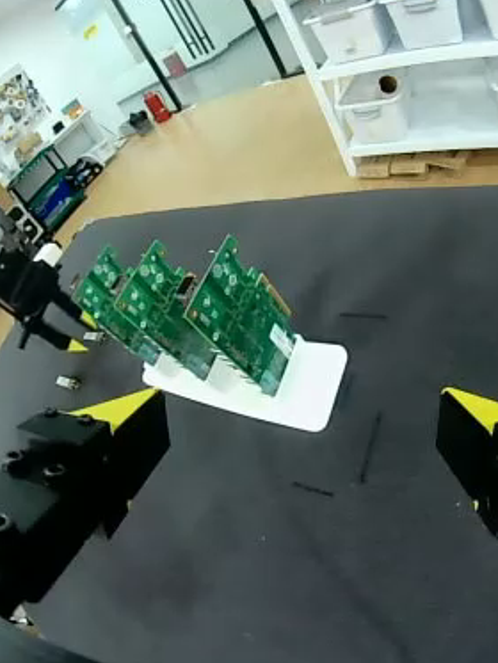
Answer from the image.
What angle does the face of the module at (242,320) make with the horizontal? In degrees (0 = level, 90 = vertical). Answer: 89 degrees
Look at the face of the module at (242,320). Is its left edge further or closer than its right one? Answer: closer
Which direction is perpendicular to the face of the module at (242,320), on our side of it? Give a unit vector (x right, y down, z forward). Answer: (0.78, 0.10, -0.62)
